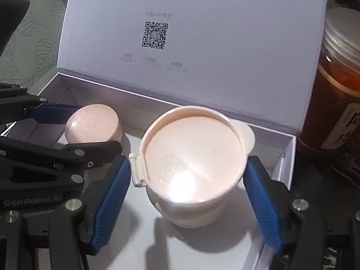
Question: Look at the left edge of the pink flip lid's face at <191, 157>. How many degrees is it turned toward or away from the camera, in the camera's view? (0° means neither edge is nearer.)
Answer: away by 6°

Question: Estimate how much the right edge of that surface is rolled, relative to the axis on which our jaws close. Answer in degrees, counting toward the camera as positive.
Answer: 7

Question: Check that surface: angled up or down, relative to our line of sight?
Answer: up

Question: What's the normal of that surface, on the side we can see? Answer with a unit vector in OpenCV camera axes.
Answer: x=-0.13, y=-0.51, z=-0.85

